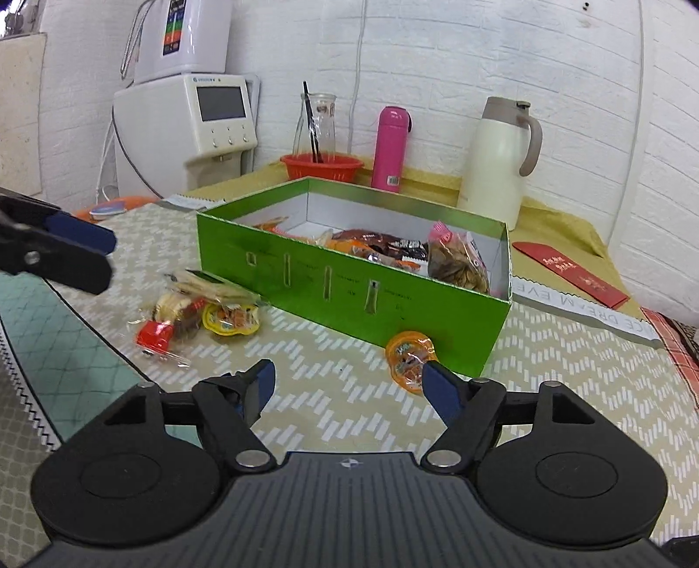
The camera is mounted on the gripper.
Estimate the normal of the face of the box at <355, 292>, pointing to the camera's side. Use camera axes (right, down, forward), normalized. (-0.43, 0.43, -0.80)
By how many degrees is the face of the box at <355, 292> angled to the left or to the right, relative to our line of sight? 27° to the left
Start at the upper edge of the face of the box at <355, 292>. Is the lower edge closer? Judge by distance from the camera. no
